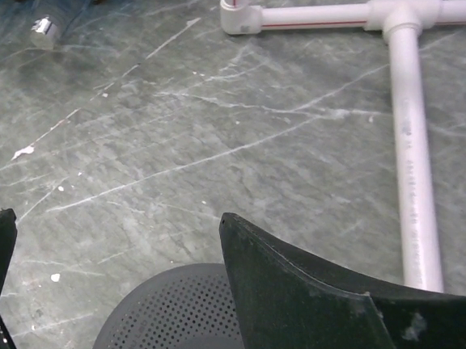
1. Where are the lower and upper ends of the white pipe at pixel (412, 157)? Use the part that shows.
(423, 290) and (402, 25)
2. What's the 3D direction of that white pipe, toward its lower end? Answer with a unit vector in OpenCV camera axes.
(-0.11, 0.91, -0.41)
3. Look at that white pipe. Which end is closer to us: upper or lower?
Lower.
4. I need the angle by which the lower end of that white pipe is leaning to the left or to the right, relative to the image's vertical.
Right by 5 degrees.
